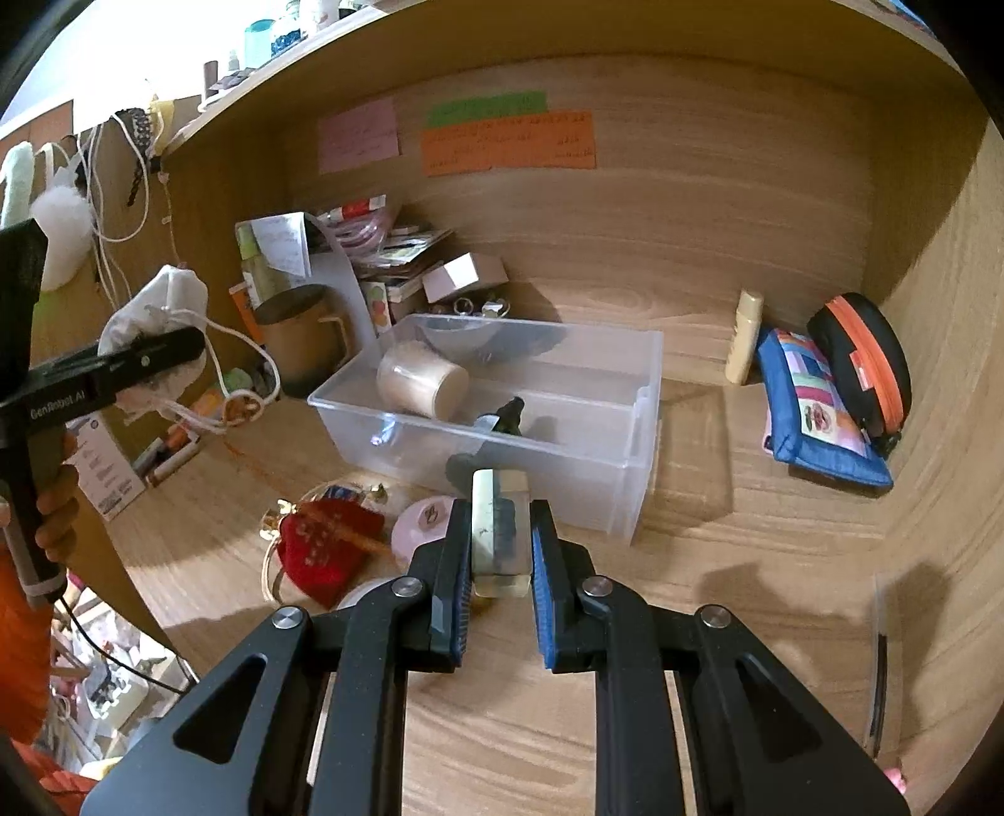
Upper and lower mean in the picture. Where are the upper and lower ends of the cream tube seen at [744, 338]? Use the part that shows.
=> [753, 291] and [733, 385]
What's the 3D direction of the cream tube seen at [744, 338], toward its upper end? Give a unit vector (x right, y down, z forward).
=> (-0.11, -0.79, -0.61)
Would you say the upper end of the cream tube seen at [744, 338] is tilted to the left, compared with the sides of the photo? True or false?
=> false
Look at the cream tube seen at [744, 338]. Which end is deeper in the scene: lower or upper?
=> the lower end
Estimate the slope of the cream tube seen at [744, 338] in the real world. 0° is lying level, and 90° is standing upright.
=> 89 degrees
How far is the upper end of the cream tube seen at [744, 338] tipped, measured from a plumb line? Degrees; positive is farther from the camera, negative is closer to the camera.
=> -1
